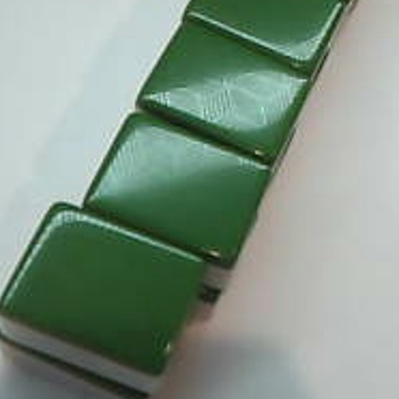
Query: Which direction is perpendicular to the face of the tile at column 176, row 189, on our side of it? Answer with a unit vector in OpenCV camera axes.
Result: [0.10, -0.43, -0.90]
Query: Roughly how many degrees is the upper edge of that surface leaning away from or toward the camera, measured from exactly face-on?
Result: Away from the camera by 26°
